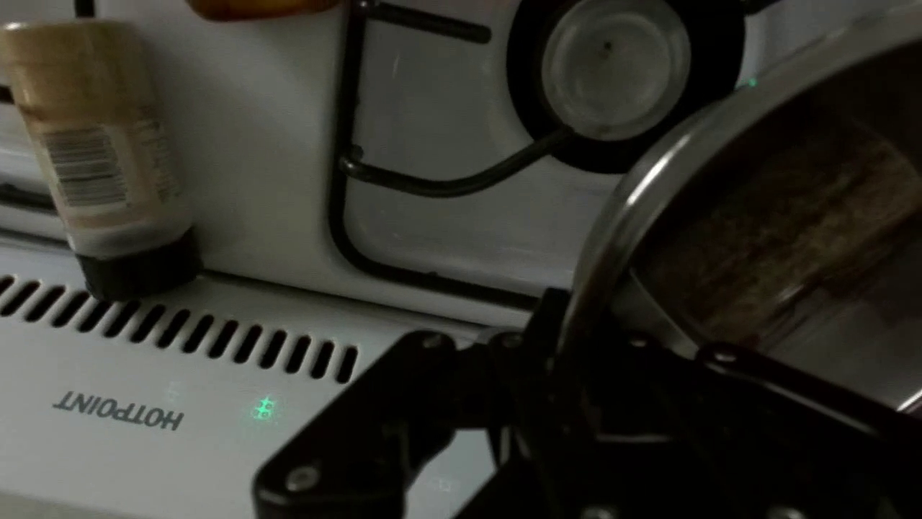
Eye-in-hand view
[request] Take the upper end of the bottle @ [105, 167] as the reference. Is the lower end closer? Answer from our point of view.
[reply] No
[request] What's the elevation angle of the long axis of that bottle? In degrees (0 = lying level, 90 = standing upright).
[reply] 0°
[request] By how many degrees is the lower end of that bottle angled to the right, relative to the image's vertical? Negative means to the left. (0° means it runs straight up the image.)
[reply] 20
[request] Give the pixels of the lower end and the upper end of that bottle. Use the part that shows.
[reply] [150, 294] and [53, 21]
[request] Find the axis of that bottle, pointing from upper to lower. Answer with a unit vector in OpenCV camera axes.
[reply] x=0.08, y=0.92, z=0.39
